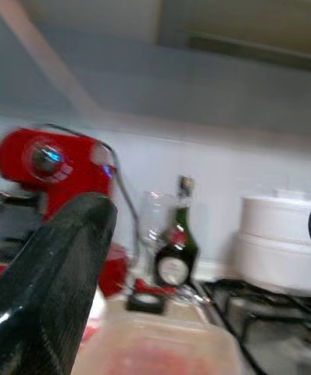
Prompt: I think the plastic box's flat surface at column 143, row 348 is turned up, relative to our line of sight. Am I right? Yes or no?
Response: Yes

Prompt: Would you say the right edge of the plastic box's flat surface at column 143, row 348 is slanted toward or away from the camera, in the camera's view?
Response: Away from the camera

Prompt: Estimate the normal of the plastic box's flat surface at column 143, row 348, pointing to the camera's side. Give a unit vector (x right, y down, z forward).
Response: [0.19, -0.98, -0.07]

